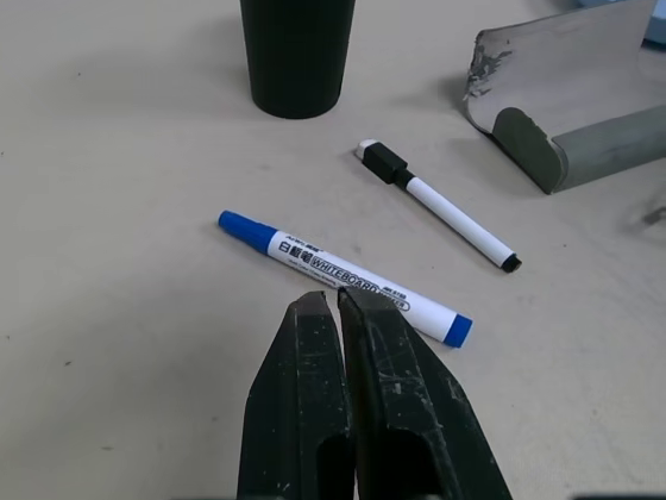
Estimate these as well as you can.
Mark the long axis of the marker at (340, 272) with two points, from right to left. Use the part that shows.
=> (469, 330) and (219, 219)
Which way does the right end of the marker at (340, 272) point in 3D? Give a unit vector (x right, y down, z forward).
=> (0.89, 0.38, -0.24)
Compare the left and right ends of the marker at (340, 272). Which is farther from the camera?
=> left
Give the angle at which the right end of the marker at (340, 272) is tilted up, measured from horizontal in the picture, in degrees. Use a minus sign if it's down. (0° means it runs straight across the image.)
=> -24
